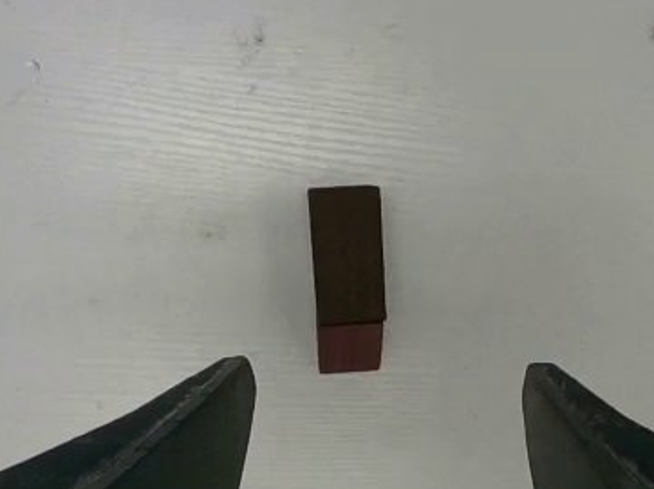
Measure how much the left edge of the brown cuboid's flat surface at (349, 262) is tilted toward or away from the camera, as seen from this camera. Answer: 4° toward
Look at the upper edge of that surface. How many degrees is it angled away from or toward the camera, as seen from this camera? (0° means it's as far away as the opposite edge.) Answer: 5° toward
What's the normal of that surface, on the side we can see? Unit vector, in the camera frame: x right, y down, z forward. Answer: x=0.04, y=0.07, z=-1.00
